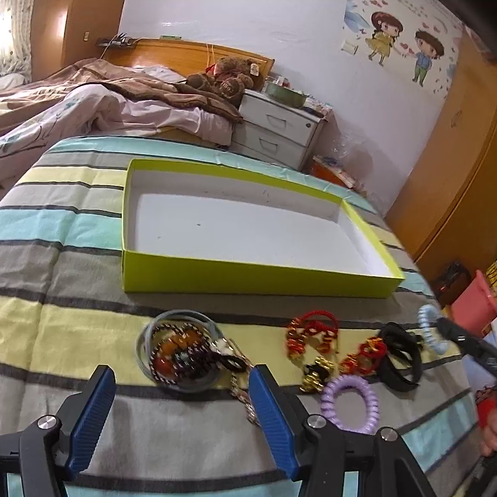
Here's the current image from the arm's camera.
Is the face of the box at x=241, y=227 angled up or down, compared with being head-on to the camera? up
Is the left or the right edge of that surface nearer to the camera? the left edge
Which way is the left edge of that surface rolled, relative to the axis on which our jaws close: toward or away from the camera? toward the camera
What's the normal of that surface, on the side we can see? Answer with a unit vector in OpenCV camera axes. x=0.35, y=-0.73, z=-0.58
